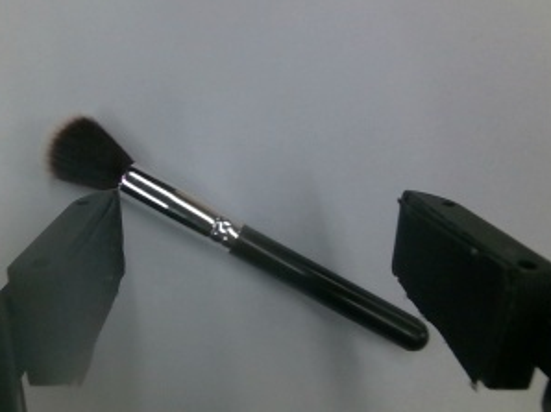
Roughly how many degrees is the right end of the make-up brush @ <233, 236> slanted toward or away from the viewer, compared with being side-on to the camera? 0 deg
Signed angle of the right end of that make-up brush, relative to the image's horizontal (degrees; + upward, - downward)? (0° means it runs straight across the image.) -29
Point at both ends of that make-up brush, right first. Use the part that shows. <427, 342> and <54, 138>
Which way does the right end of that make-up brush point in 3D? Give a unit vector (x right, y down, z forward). x=0.88, y=0.47, z=0.05
